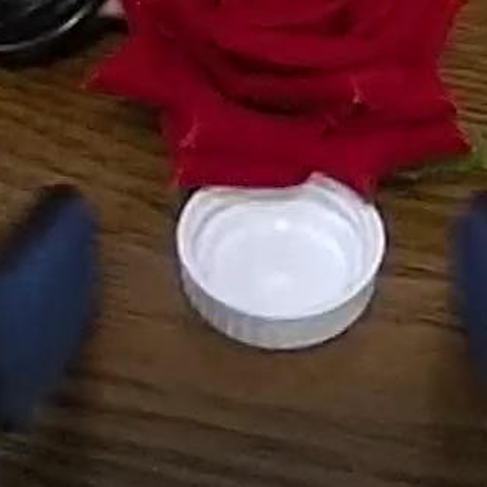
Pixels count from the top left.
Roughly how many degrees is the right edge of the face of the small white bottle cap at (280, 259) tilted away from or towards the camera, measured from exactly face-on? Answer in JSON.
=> {"direction": "away", "degrees": 4}
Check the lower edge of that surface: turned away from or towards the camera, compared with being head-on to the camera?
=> Towards.
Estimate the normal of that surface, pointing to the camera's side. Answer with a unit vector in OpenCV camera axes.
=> x=0.03, y=-0.48, z=-0.88
